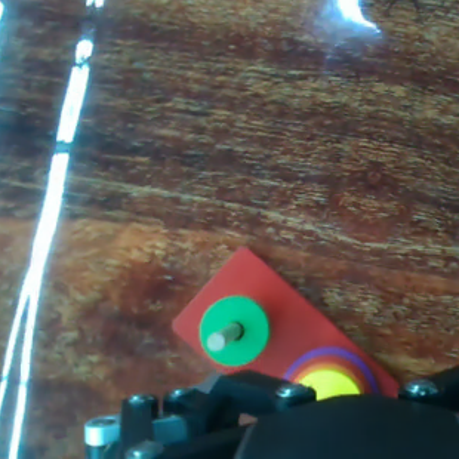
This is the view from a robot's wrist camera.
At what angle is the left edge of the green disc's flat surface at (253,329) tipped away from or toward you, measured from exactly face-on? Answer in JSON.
{"direction": "away", "degrees": 4}
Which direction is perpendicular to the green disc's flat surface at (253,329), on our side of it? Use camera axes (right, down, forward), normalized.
x=-0.10, y=-0.05, z=-0.99
